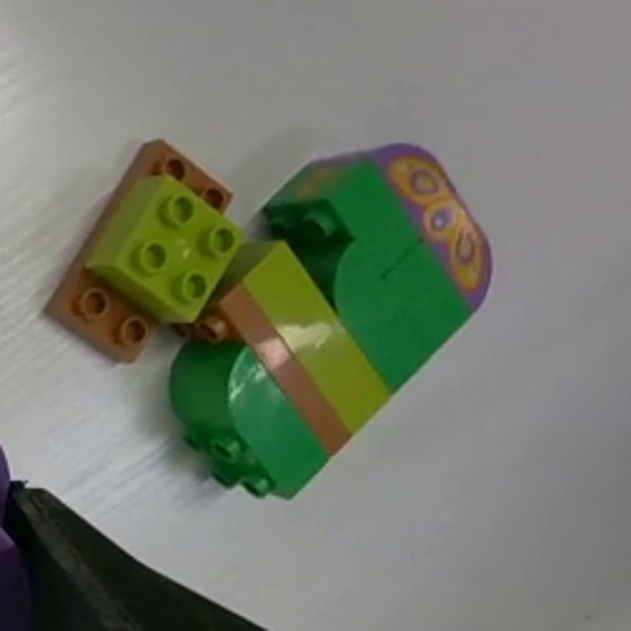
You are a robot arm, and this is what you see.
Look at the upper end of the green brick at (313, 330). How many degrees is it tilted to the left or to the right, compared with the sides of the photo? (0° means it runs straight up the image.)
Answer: 36 degrees to the left.
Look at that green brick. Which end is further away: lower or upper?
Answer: The lower end.
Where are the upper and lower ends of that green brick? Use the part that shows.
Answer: (251, 243) and (377, 420)
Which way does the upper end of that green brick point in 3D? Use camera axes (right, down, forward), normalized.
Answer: [-0.50, -0.75, -0.43]
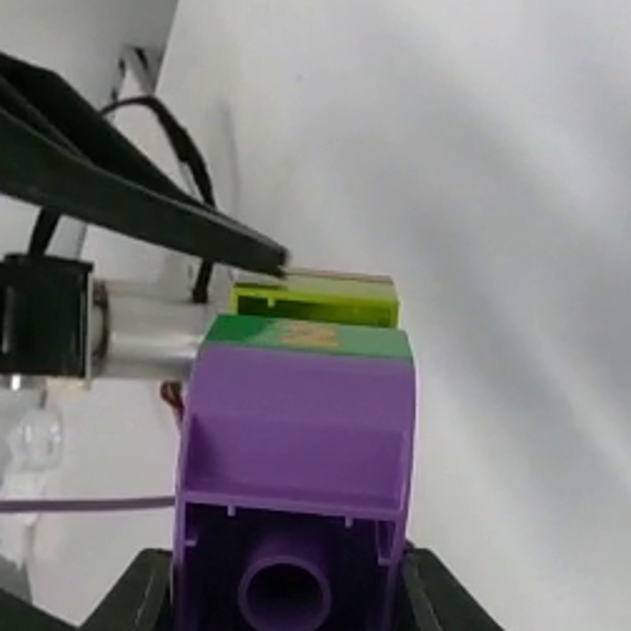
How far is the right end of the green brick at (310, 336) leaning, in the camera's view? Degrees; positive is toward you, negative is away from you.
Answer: 10
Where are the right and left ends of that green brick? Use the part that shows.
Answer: (413, 347) and (207, 326)
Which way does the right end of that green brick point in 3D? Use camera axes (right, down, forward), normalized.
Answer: [0.98, 0.09, -0.17]
